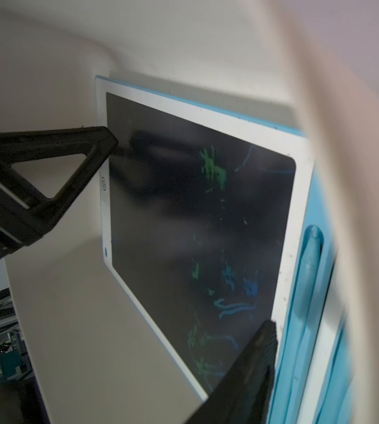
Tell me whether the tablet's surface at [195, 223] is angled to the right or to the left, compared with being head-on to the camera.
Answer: To the left
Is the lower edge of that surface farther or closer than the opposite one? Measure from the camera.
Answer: Farther
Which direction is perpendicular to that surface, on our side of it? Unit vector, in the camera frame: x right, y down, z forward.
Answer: [-0.88, 0.18, -0.45]
